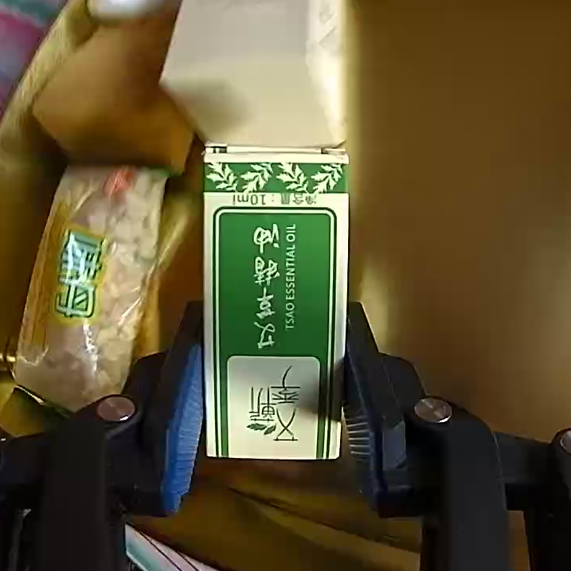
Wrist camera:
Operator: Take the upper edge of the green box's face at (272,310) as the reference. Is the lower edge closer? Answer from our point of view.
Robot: No
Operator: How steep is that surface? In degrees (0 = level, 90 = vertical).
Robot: 26 deg
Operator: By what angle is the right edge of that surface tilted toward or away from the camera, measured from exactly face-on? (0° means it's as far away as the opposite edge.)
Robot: 1 deg toward the camera
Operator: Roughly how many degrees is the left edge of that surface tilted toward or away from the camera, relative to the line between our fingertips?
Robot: 2 deg away from the camera
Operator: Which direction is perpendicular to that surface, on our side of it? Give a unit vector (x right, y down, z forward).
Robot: (0.00, 0.16, -0.99)
